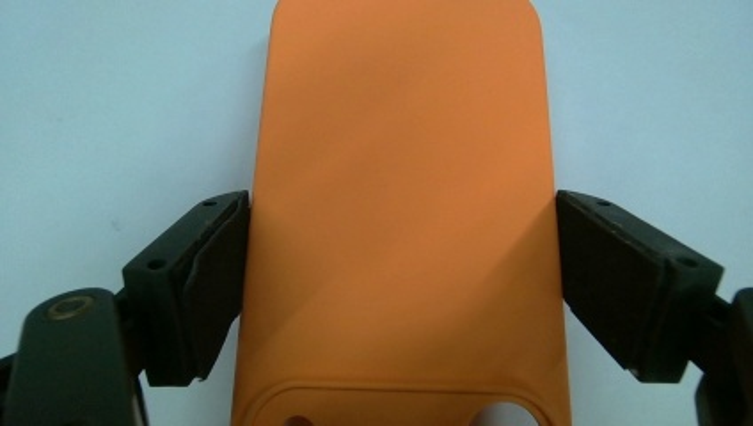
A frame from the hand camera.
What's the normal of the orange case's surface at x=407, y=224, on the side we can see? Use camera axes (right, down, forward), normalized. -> (0.03, -0.22, -0.97)
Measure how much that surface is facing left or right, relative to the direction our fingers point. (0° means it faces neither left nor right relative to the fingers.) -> Right by 2 deg.
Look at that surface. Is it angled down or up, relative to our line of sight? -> Up.
